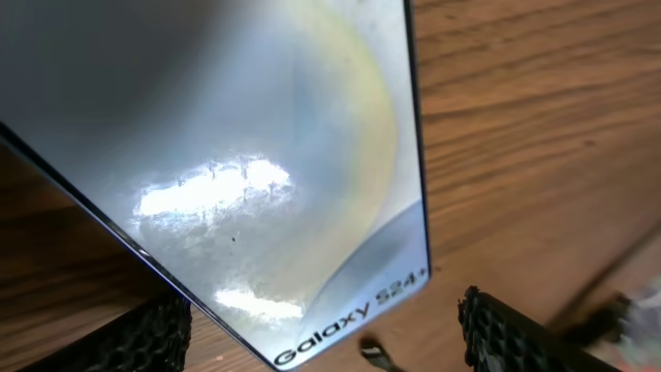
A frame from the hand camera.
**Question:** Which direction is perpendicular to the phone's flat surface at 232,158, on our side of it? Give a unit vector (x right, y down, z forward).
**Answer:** (0.43, 0.52, -0.74)

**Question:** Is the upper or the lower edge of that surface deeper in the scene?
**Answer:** The lower edge.

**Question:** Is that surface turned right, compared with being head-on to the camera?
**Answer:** Yes.

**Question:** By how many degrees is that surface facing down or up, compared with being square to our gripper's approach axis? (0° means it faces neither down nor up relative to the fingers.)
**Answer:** 9° down.

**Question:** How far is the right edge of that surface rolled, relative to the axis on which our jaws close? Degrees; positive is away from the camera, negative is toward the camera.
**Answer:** 26

